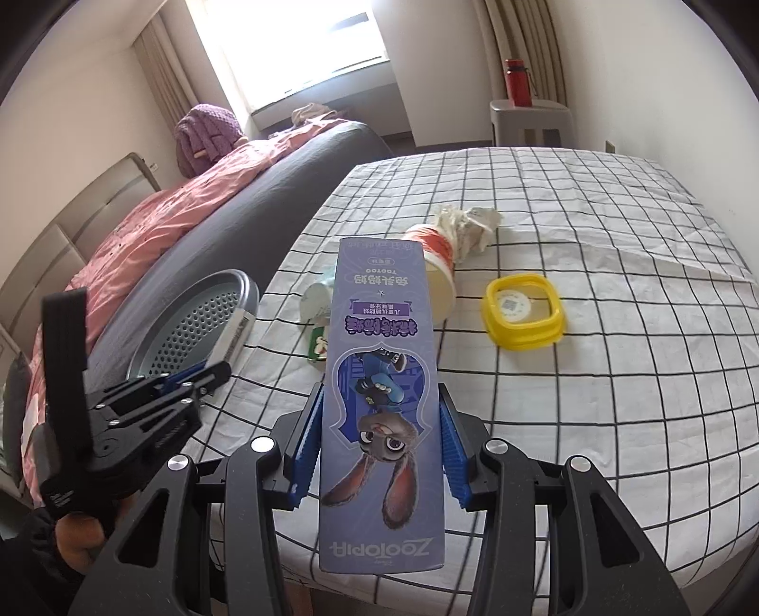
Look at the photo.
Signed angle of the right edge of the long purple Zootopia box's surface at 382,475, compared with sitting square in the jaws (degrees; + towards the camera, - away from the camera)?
-3
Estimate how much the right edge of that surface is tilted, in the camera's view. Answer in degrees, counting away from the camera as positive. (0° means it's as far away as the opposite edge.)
4
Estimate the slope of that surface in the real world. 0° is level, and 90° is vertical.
21°
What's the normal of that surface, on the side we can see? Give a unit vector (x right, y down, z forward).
x=0.06, y=-0.60, z=-0.80
